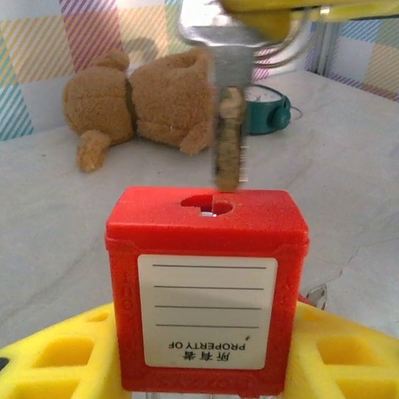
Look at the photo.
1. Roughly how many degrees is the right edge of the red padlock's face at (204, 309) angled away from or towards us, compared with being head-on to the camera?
2° towards.
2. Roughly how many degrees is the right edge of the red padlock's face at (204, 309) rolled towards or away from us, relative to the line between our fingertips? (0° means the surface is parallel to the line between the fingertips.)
2° towards.
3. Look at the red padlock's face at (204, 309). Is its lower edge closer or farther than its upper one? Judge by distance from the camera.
Farther.
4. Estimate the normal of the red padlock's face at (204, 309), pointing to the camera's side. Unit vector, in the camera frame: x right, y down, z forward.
[-0.04, 0.37, -0.93]
